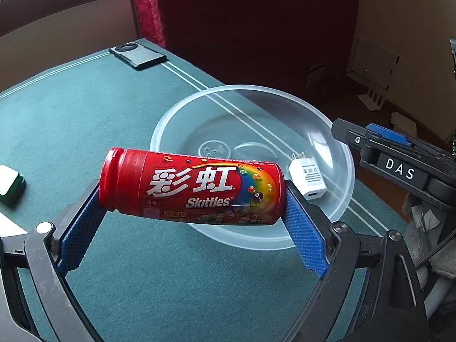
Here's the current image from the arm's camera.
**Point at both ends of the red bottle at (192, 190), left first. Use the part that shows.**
(100, 176) and (285, 196)

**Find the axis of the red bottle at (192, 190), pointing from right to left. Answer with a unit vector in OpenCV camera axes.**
(-0.97, -0.10, -0.21)

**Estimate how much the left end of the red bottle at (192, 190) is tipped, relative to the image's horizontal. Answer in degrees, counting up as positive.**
6

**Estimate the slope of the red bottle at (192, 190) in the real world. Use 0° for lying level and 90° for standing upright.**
7°

